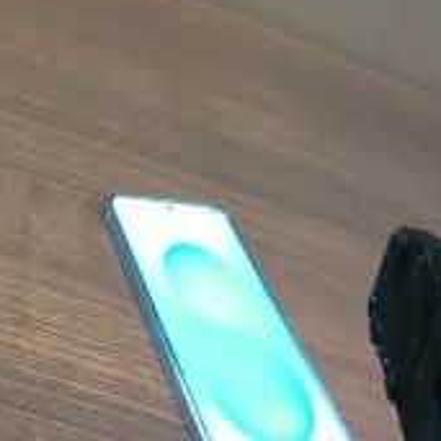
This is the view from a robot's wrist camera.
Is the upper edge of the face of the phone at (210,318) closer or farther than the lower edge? Farther
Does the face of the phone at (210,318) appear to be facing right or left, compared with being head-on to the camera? Right
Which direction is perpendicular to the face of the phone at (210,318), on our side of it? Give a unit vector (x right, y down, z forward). x=0.50, y=-0.65, z=-0.57
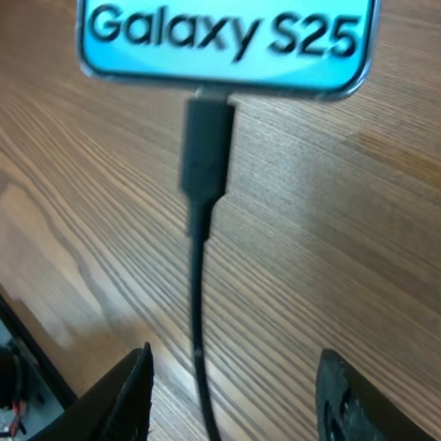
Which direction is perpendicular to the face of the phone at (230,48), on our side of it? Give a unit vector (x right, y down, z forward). x=-0.21, y=0.13, z=-0.97
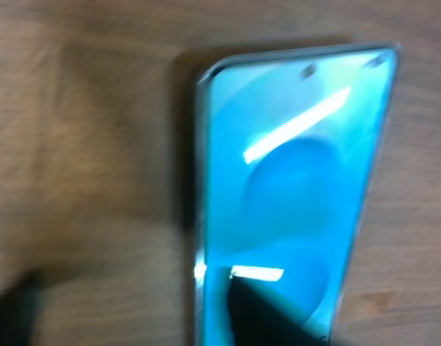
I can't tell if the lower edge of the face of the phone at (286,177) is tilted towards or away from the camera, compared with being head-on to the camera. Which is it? Away
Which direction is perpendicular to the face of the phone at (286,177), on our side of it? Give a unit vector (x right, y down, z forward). x=0.48, y=0.36, z=-0.80
